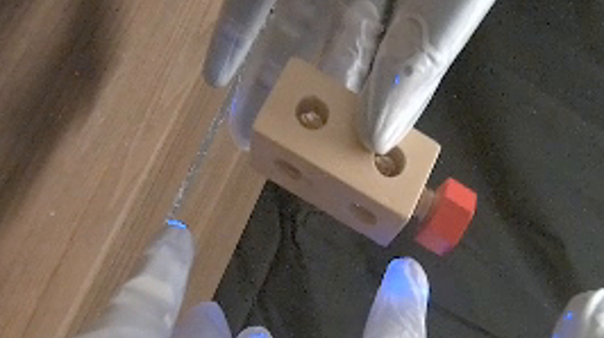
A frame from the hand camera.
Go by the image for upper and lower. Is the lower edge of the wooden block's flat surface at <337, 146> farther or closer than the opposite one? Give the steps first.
Normal (right, down, forward): [0.07, -0.50, -0.86]
Result: Closer.
